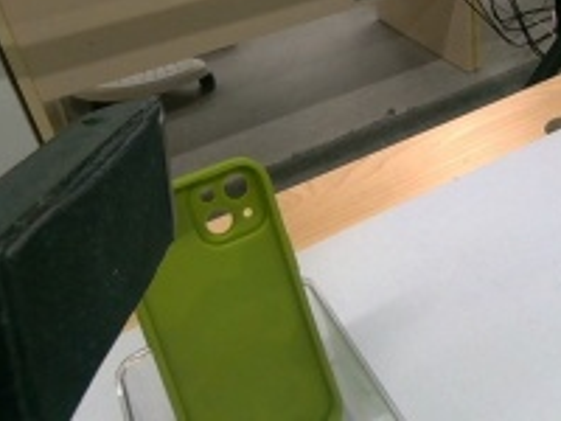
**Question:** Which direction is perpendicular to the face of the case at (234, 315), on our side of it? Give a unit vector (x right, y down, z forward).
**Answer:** [0.25, 0.16, -0.96]

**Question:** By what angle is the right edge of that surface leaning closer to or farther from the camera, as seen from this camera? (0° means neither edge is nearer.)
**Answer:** 11 degrees farther

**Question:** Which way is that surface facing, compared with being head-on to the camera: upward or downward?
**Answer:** down

